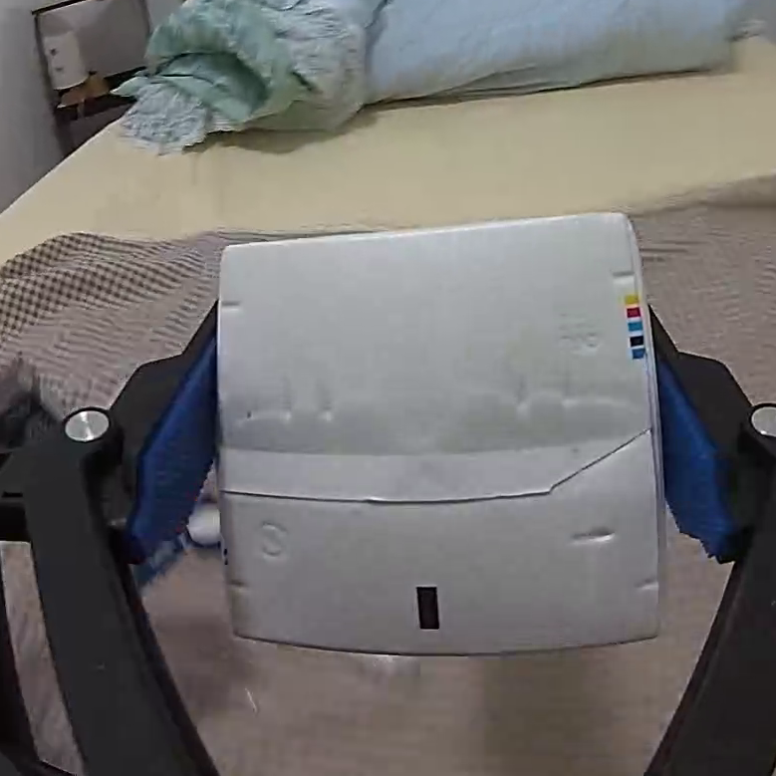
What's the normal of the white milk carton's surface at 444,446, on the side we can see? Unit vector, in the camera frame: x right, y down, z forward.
[-0.19, -0.11, -0.98]
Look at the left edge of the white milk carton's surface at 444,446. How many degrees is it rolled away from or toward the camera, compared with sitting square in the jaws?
Away from the camera by 7°.
